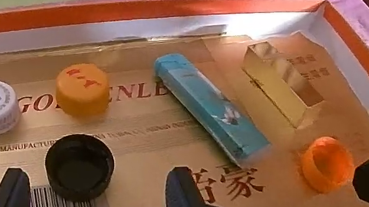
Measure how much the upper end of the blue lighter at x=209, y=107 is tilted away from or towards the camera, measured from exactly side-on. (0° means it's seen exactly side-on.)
Away by 26°.
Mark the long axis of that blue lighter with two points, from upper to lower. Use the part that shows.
x=159, y=56 and x=258, y=159
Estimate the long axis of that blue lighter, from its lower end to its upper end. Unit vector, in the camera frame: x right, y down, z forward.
x=-0.60, y=-0.64, z=0.48
